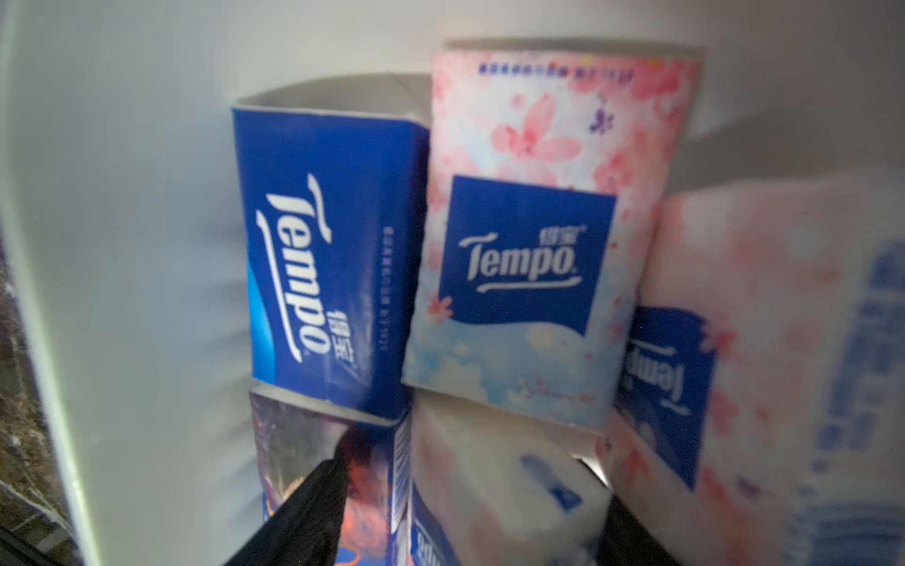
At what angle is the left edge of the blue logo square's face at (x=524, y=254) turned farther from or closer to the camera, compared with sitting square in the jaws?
Farther by 9 degrees
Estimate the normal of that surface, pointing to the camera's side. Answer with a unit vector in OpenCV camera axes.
[-0.15, 0.19, -0.97]
